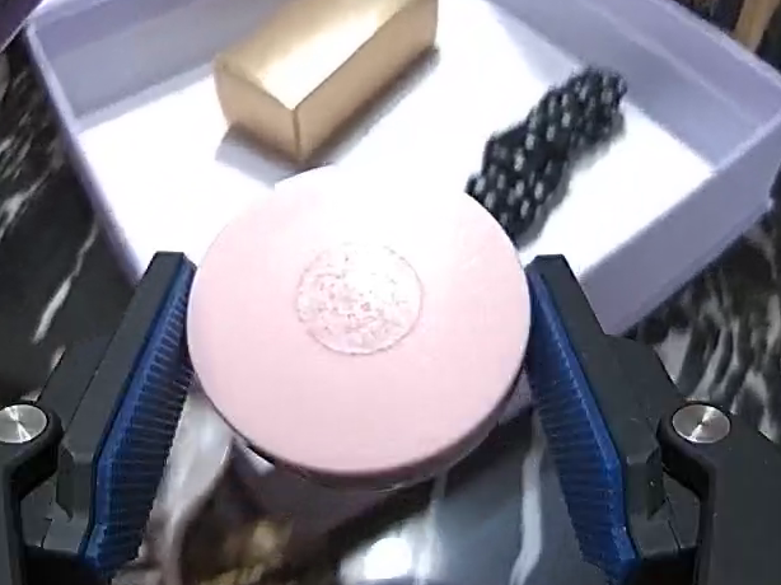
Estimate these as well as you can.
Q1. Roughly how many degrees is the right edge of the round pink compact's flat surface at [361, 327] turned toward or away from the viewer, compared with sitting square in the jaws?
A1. 6° toward

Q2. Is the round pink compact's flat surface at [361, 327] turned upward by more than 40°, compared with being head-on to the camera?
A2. no

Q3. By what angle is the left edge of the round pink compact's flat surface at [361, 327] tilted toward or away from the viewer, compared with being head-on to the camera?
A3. 6° away

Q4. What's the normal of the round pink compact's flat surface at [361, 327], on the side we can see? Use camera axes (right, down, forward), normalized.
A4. [-0.06, -0.37, -0.93]

